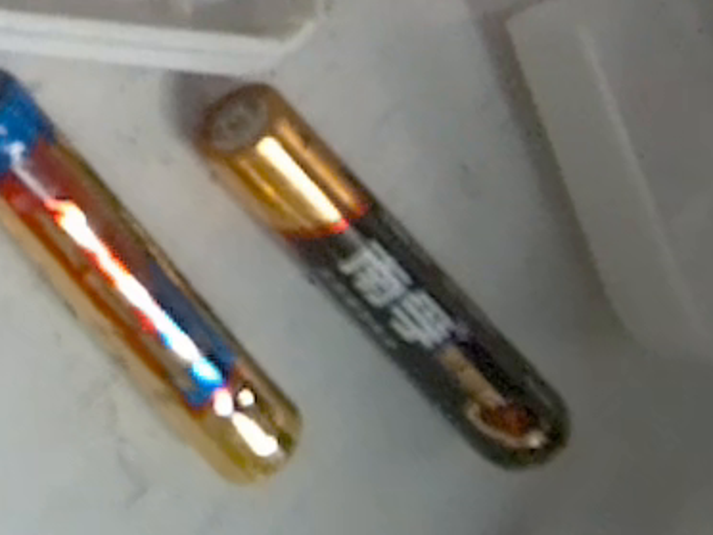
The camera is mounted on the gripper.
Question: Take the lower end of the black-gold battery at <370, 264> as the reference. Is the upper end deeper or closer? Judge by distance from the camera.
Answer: closer

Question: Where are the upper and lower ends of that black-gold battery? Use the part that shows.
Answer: <219, 100> and <549, 458>

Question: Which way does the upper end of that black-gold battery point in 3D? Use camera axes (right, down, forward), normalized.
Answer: x=-0.55, y=-0.62, z=-0.56

